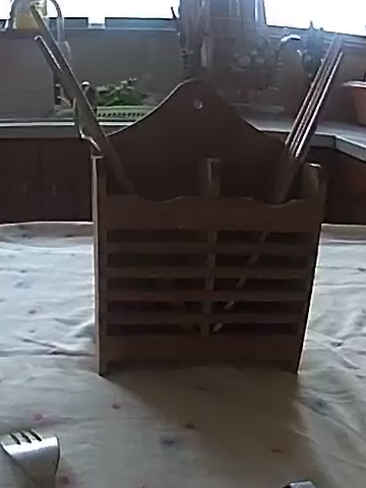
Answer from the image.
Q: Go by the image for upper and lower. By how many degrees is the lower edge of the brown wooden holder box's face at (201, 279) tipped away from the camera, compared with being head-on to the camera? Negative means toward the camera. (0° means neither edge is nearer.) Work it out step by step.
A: Normal (right, down, forward): [0.19, 0.29, -0.94]
Result: 21
